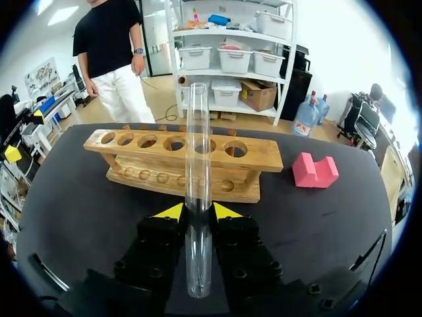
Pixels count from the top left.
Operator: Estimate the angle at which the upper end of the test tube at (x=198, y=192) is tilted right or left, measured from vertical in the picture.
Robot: 0 degrees
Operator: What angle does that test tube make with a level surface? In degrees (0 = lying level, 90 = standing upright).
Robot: 24 degrees
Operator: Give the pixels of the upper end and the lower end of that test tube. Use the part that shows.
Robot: (x=199, y=83) and (x=199, y=298)
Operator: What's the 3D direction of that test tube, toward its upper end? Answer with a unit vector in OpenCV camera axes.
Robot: (-0.02, -0.97, 0.25)
